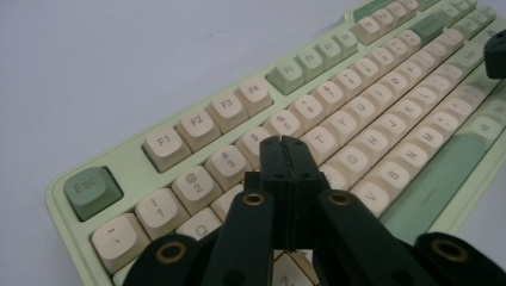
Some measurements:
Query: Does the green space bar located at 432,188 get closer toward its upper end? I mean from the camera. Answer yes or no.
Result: no
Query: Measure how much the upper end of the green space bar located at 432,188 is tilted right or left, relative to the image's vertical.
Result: 39° right
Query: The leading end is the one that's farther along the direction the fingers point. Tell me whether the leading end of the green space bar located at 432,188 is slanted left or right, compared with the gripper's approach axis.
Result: right
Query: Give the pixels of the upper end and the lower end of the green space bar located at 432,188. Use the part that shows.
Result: 475,137 and 394,235
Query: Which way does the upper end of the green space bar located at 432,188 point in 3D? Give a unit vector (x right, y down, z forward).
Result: (0.76, -0.51, 0.40)
